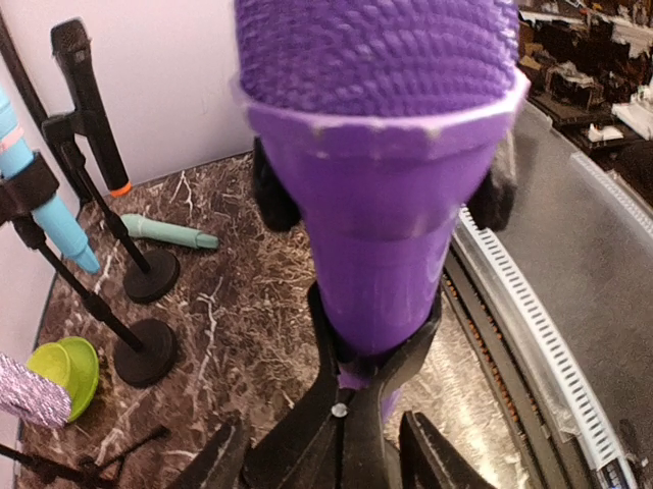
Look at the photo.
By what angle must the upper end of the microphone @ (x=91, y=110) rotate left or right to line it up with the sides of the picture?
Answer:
turn it right by 20°
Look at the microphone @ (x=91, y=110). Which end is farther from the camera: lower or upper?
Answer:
the lower end
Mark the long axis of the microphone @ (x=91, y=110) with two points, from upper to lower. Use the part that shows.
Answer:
(x=63, y=22) and (x=124, y=194)
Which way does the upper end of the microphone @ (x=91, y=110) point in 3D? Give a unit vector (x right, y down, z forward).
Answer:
(-0.01, -0.69, -0.73)
